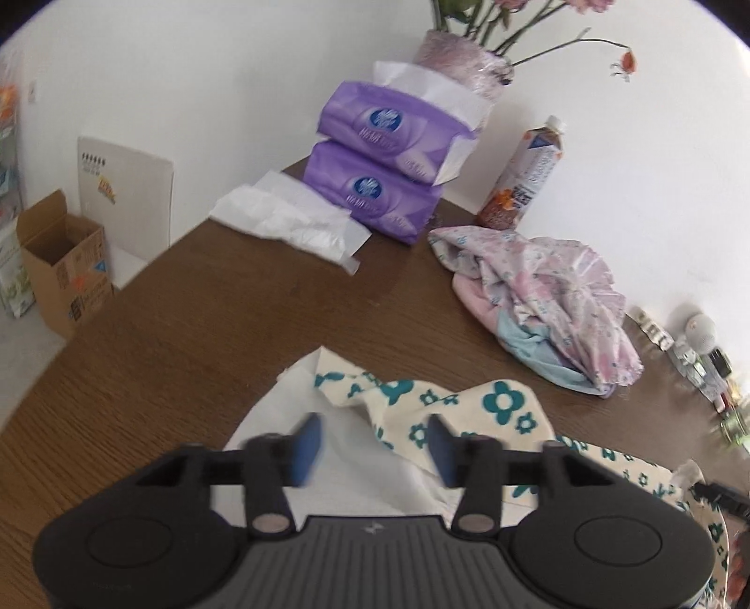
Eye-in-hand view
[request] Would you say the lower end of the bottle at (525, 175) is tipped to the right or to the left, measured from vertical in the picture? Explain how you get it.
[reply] Ends: lower (492, 232); upper (558, 118)
Result: left
